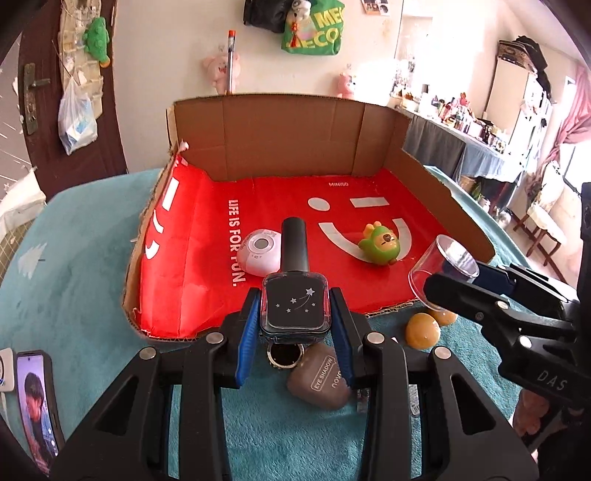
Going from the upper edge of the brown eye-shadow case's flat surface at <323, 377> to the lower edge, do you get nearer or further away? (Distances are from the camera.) nearer
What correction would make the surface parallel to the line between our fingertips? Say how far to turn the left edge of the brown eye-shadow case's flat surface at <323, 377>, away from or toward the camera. turn it 5° away from the camera
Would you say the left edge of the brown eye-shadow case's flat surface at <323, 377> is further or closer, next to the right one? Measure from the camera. closer
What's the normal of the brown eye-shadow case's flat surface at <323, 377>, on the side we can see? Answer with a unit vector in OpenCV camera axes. x=0.11, y=-0.71, z=-0.69
